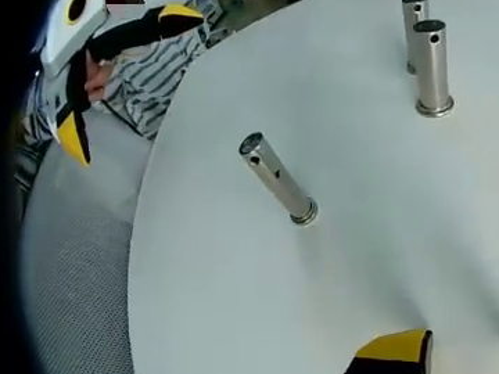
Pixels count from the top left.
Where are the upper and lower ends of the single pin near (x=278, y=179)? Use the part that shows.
(x=246, y=137) and (x=312, y=220)
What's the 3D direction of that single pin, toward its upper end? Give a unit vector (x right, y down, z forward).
x=-0.55, y=-0.54, z=-0.64
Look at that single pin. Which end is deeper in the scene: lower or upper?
the lower end
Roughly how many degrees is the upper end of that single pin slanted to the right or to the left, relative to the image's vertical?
39° to the left
